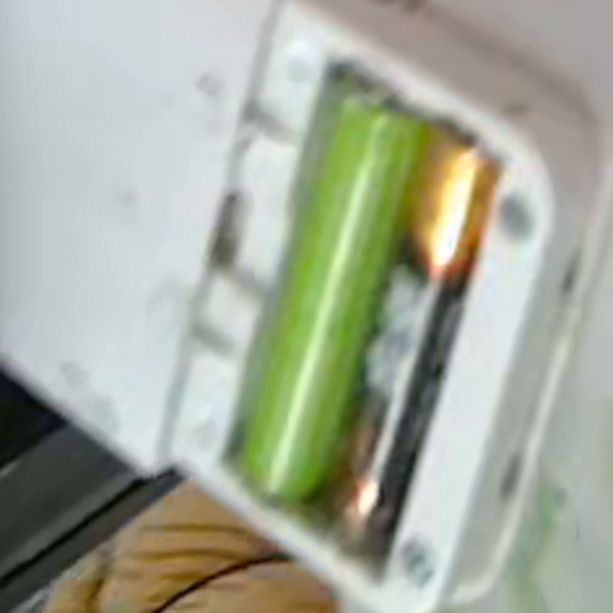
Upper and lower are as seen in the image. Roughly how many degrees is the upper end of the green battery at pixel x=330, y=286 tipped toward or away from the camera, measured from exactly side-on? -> 35 degrees toward the camera
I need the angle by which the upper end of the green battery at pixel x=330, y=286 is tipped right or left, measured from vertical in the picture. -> 15 degrees right
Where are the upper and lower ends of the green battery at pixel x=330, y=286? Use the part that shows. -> x=383, y=89 and x=272, y=501
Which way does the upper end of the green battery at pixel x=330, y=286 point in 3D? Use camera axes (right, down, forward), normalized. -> x=0.20, y=-0.79, z=-0.57
